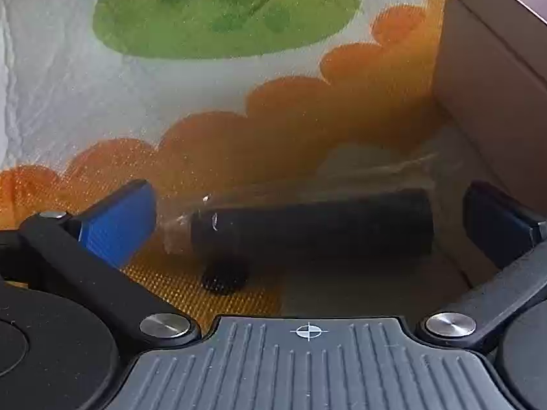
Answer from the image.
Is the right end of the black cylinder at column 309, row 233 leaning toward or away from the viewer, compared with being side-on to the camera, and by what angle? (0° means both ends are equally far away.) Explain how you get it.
Ends: right column 432, row 217; left column 186, row 242
Axis, left to right (right, down, forward): [0.99, -0.09, -0.09]
Result: 2° toward
